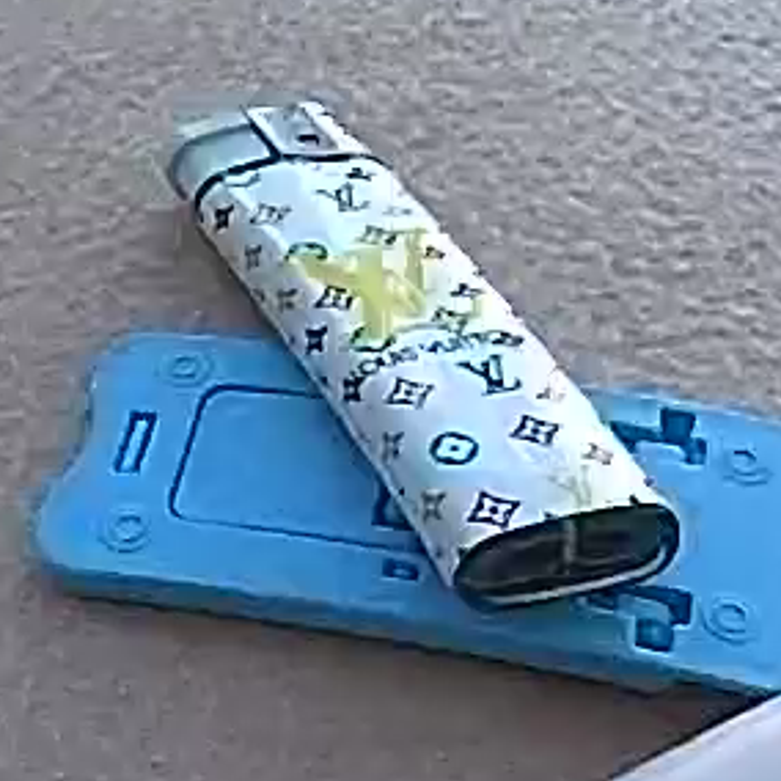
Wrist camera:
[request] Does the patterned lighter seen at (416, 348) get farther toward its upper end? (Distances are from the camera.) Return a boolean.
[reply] true
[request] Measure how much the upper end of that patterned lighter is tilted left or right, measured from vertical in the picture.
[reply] 37 degrees left
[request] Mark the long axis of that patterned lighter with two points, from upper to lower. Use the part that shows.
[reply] (217, 101) and (595, 611)
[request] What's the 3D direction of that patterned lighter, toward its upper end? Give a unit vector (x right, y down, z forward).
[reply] x=-0.37, y=-0.57, z=0.73
